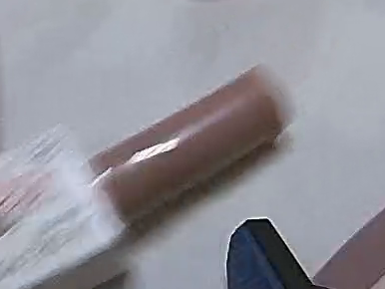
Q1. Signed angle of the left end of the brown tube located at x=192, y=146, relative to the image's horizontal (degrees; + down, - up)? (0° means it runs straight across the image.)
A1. 30

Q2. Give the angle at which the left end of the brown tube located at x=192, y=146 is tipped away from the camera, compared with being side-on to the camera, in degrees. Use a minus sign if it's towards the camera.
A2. -13

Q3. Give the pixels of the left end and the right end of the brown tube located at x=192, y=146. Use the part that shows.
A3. x=103, y=196 and x=278, y=94

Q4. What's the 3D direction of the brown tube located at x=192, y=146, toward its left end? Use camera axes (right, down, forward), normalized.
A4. (-0.85, 0.49, -0.21)

